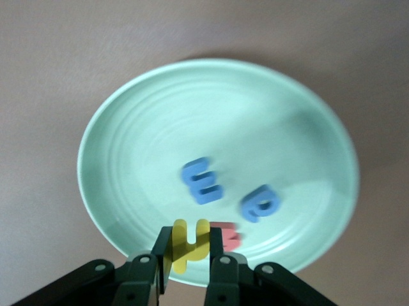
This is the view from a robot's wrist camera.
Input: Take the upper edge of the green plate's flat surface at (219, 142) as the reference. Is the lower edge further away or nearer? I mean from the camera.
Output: further away
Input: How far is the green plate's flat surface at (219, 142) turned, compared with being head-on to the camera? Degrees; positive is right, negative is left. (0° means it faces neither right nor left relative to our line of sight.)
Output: -5
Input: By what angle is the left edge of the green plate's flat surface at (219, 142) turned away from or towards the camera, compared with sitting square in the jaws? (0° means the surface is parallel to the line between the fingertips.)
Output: 7 degrees away
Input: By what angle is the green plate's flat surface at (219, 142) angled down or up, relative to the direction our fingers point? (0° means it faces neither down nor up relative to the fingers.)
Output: 23 degrees down
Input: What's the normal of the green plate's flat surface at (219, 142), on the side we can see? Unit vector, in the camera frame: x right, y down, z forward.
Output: x=-0.13, y=0.45, z=-0.88
